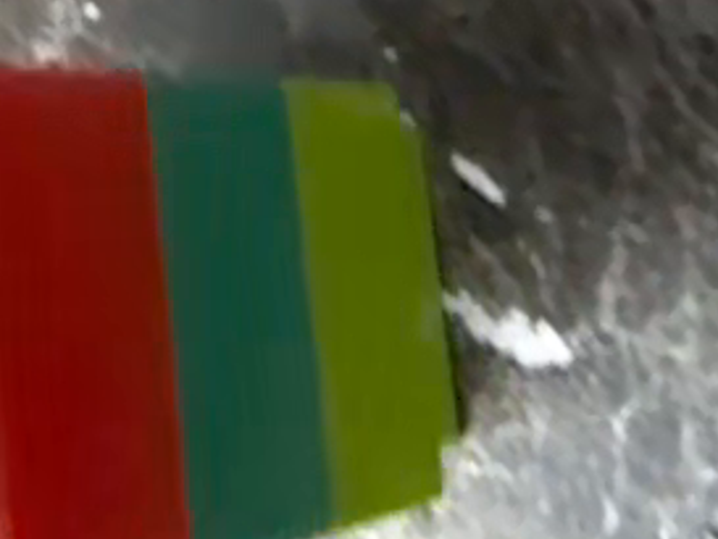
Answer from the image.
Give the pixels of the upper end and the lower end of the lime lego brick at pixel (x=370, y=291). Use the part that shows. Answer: (x=338, y=75) and (x=403, y=519)
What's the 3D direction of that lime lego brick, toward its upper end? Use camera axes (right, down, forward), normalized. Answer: x=-0.14, y=-0.98, z=-0.15
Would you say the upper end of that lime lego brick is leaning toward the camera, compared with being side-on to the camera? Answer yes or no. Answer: Yes
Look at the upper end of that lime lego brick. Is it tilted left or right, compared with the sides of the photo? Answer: Left
